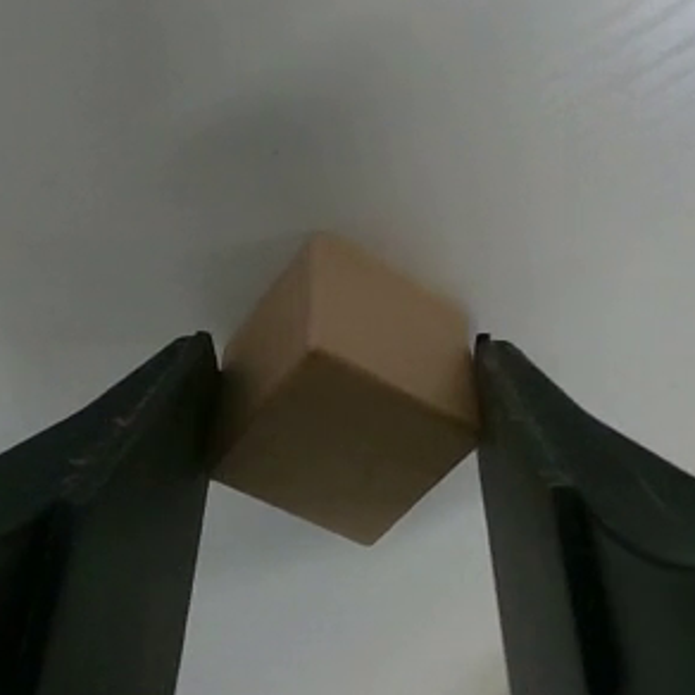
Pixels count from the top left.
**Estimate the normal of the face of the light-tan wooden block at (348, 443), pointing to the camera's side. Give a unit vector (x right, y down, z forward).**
(-0.02, 0.65, -0.76)

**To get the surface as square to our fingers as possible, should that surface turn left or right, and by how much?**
0°

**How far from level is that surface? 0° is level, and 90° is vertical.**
3°

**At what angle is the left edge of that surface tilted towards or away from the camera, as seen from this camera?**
1° away

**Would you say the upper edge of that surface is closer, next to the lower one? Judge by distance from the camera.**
Yes

